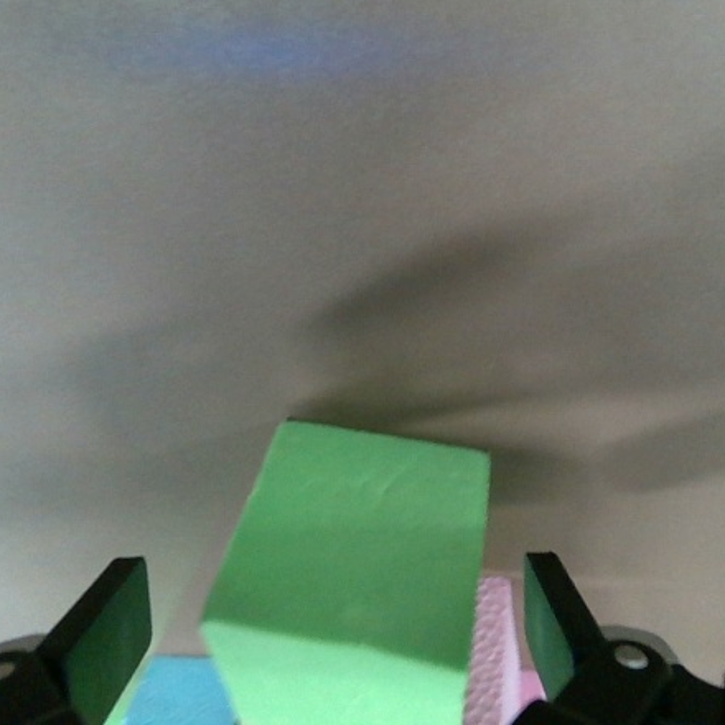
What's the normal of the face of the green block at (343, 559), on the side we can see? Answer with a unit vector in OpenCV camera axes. (0.03, -0.77, -0.64)
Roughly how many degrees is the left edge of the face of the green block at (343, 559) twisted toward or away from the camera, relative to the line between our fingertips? 3° toward the camera
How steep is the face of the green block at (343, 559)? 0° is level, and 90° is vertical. 87°
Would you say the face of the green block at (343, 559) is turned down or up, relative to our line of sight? Up
